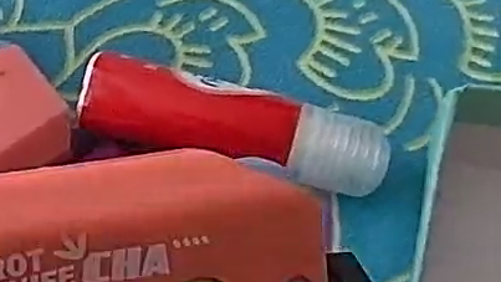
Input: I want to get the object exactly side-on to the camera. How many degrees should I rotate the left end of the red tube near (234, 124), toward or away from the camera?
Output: turn it toward the camera by 1°
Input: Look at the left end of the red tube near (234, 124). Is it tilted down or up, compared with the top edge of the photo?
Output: up
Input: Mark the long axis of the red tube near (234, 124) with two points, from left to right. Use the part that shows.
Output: (82, 84) and (387, 164)
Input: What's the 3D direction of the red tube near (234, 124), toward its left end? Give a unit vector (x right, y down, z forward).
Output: [-0.97, -0.26, 0.00]
